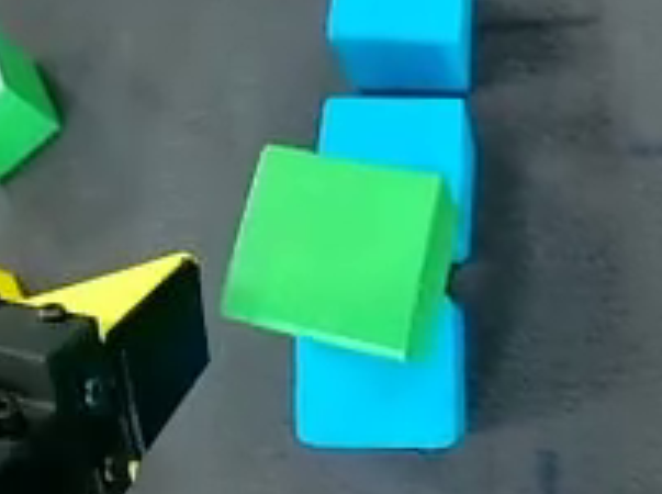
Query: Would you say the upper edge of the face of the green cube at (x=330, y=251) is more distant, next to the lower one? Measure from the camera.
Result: yes
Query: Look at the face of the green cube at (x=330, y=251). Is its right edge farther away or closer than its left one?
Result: closer
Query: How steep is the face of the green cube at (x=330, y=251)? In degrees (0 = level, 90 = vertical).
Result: 2 deg
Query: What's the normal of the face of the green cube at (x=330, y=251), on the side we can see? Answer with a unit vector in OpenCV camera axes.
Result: x=-0.24, y=-0.16, z=-0.96
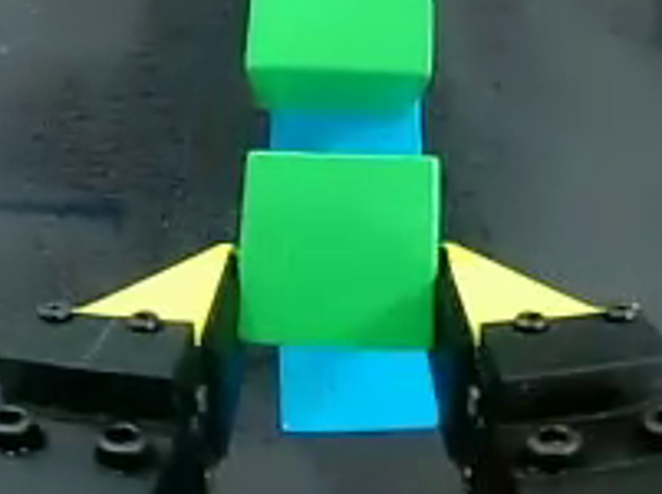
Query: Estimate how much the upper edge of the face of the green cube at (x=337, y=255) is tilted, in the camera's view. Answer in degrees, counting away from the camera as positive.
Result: -2
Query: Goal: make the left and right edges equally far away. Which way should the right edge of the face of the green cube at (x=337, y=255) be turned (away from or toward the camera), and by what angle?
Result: turn it toward the camera by 1 deg
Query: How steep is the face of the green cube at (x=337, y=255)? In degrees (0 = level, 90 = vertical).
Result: 2 deg
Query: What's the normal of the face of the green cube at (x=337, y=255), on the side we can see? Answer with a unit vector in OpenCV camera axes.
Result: x=0.00, y=0.02, z=-1.00
